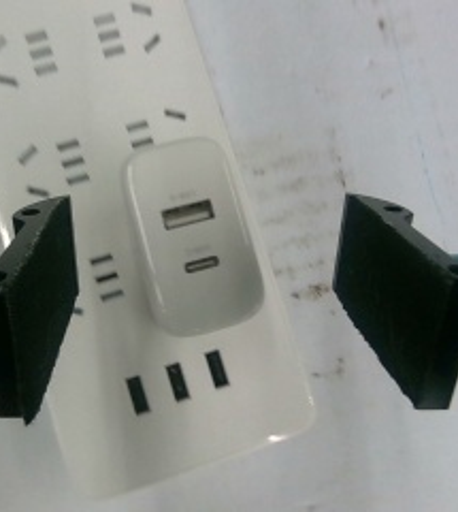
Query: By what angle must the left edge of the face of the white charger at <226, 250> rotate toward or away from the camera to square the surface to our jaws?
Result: turn it 3° away from the camera
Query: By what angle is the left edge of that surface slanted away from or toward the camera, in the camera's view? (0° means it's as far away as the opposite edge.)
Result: 10° toward
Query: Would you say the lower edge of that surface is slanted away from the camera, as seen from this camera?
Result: no
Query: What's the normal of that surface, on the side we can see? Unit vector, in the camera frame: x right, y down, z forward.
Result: [0.18, -0.14, -0.97]
